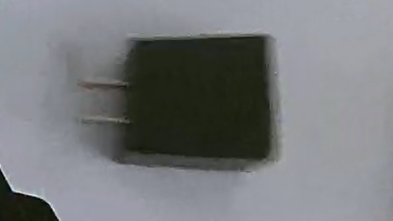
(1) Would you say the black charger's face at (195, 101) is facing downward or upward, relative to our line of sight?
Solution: up
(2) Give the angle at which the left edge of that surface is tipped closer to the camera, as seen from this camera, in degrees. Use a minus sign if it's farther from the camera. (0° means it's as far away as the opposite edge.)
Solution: 15
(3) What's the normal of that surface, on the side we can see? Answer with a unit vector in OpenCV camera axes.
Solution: (0.26, -0.21, -0.94)
